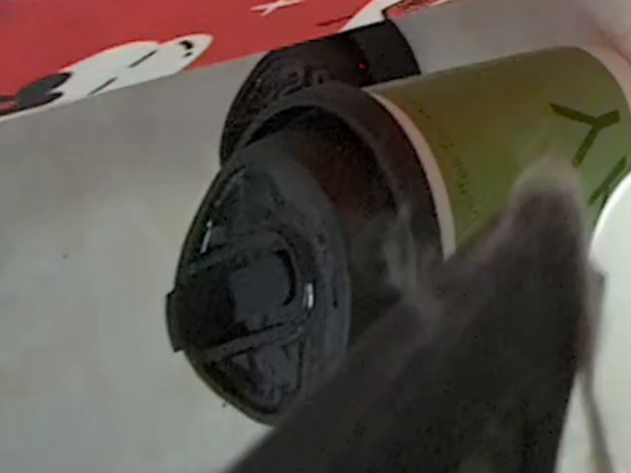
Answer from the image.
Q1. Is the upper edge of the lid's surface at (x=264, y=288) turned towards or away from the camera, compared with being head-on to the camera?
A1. towards the camera

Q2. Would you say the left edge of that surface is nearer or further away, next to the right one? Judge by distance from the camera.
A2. further away

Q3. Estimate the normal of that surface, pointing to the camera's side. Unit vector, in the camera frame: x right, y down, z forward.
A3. [-0.77, 0.25, -0.59]

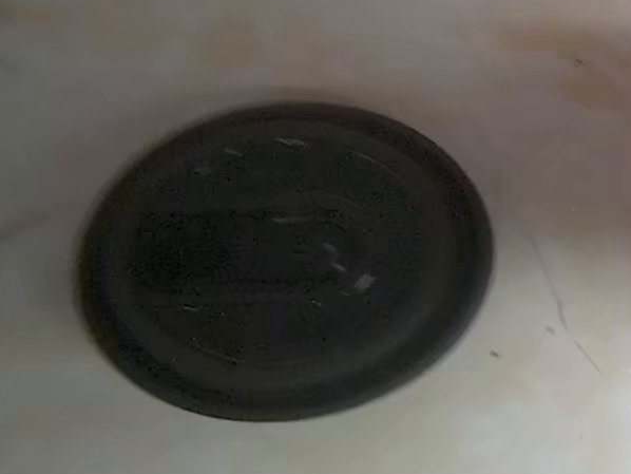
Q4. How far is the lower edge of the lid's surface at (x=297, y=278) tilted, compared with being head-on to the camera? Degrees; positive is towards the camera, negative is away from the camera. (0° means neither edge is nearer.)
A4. 5

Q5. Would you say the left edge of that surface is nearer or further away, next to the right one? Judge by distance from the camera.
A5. further away

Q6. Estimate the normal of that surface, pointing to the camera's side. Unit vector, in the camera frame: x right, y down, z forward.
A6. [-0.14, -0.13, -0.98]

